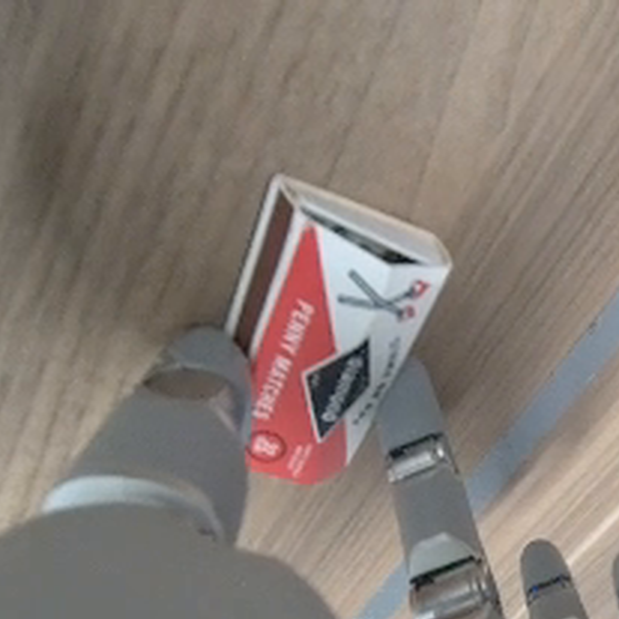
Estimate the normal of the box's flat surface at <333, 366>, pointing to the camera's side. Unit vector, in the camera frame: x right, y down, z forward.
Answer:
x=0.27, y=0.52, z=-0.81
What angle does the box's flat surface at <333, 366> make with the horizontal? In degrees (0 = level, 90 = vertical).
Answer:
6 degrees
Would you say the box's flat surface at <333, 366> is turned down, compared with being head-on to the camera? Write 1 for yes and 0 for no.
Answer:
1
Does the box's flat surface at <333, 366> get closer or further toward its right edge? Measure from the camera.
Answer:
further
